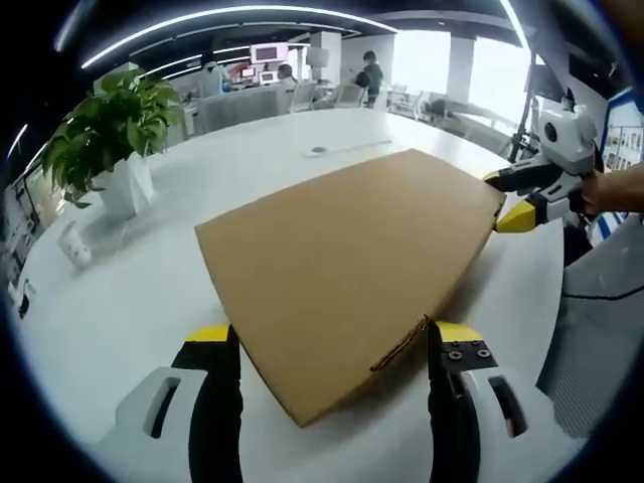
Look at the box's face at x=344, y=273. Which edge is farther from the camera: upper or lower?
upper
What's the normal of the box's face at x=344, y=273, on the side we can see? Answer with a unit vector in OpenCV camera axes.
(0.00, -0.70, -0.71)
